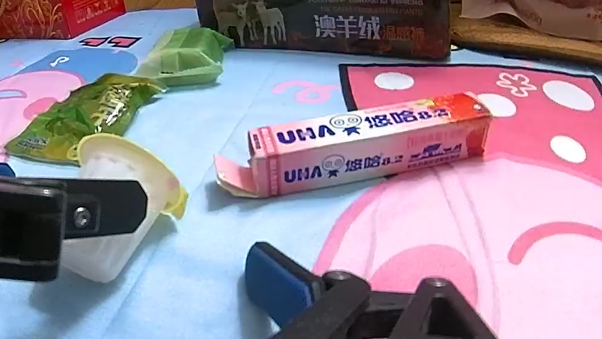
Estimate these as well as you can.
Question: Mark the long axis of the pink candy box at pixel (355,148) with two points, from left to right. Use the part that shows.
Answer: (215,174) and (492,120)

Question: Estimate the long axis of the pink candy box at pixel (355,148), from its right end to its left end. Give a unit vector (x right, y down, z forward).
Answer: [-0.97, 0.17, -0.18]

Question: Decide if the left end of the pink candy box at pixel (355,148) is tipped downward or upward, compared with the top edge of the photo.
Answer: Down.

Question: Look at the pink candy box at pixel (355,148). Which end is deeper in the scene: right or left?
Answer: Right.

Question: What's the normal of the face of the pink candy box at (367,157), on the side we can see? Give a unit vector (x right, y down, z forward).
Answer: [0.23, 0.53, -0.81]

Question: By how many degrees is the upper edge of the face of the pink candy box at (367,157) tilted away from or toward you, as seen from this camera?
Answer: Toward by 33 deg.

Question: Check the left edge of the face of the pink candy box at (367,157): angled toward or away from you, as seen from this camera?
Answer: Toward.

